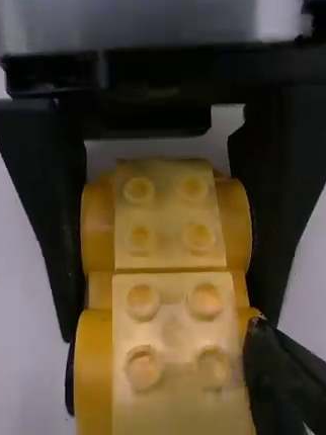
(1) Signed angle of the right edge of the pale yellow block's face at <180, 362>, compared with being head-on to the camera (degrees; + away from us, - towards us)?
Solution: 5
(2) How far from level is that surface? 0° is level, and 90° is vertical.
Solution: 8°
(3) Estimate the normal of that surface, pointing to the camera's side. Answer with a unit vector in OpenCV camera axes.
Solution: x=0.04, y=-0.34, z=-0.94
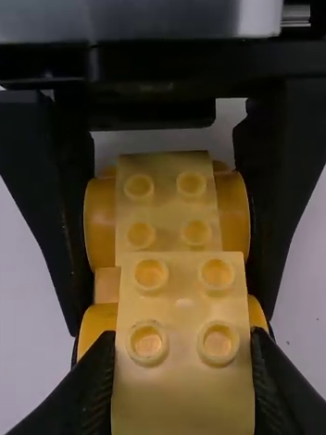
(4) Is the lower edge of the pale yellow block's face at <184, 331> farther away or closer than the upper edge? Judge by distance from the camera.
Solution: closer
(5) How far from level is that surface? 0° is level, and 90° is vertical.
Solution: 1°
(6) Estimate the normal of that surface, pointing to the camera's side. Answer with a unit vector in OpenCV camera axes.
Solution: x=-0.04, y=-0.46, z=-0.89
